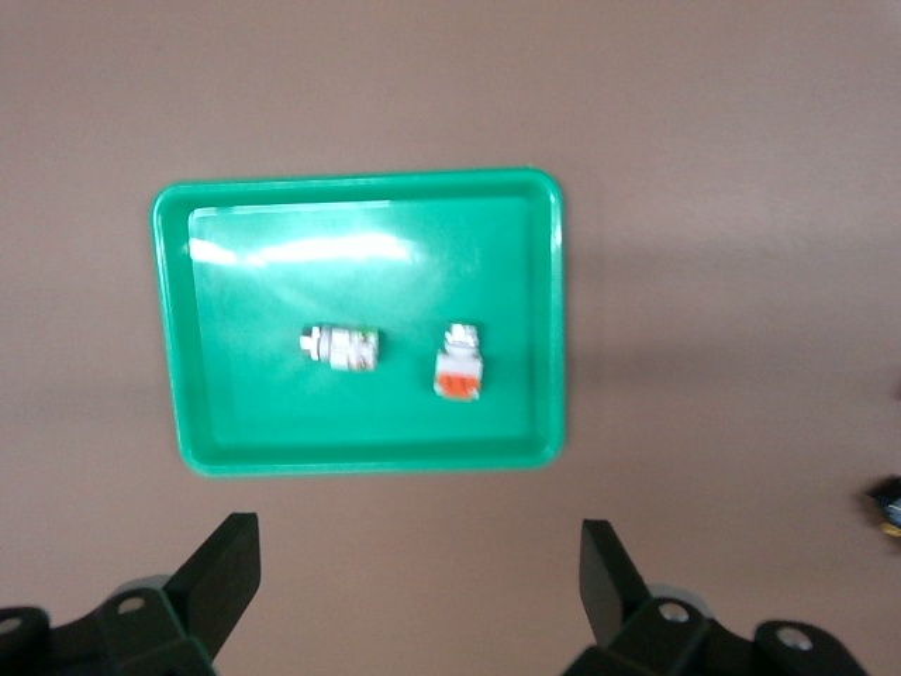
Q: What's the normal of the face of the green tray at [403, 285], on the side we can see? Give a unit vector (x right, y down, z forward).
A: x=-0.01, y=0.16, z=-0.99
